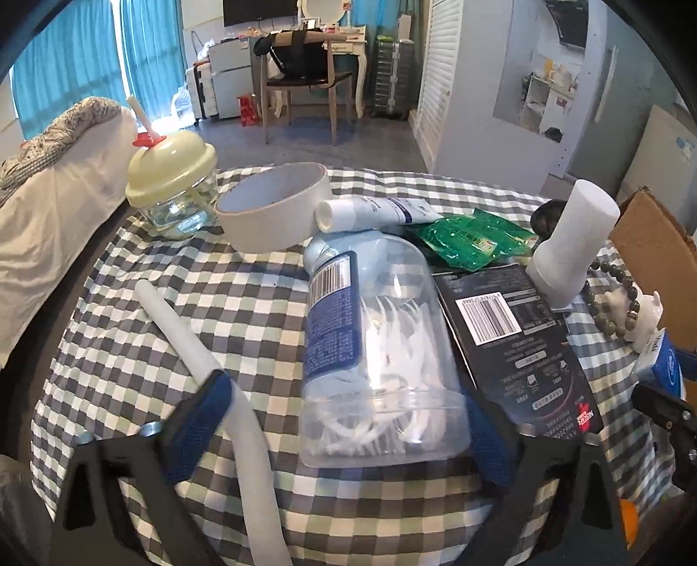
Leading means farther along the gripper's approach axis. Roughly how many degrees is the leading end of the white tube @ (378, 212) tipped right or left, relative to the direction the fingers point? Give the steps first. Ends: right (441, 210); left (315, 218)
Axis, left to right (right, down, forward): [0.77, -0.22, 0.60]
Fingers: [-0.05, -0.21, 0.98]
Result: Right by 53 degrees.
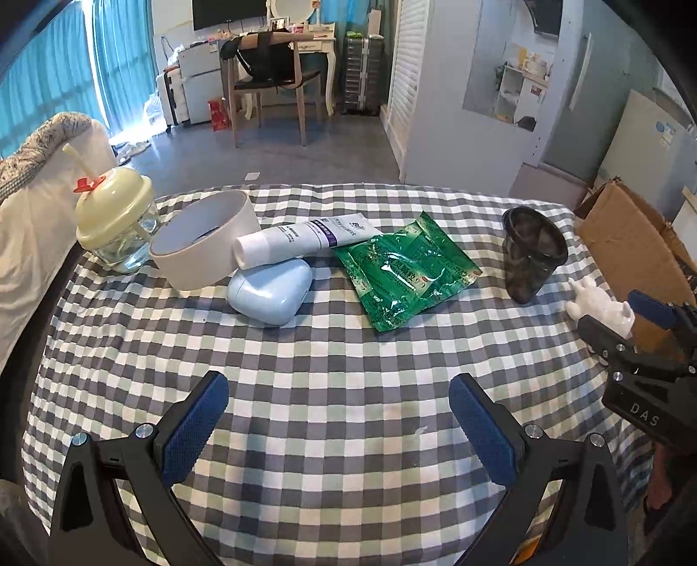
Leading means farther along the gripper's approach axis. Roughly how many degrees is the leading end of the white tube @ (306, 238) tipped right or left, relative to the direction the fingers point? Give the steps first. Ends: right (379, 223); left (233, 257)
Axis, left to right (right, down, forward): [0.67, -0.28, 0.69]
Fingers: [-0.05, -0.21, 0.98]
Result: Right by 45 degrees.
